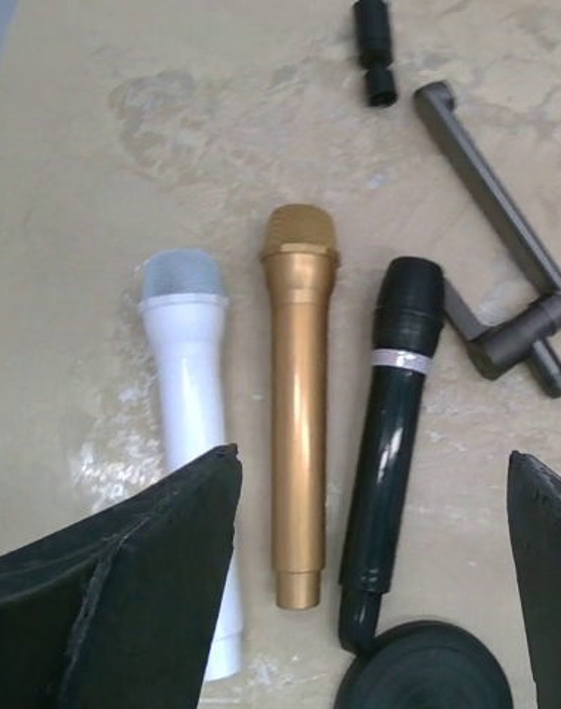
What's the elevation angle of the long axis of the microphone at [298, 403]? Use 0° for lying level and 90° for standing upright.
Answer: 5 degrees
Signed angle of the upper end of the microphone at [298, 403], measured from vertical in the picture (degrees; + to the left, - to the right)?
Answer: 0
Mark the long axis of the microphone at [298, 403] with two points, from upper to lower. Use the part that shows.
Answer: [300, 204] and [297, 609]
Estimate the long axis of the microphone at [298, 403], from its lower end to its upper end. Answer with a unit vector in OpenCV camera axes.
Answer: [0.01, -0.99, 0.12]
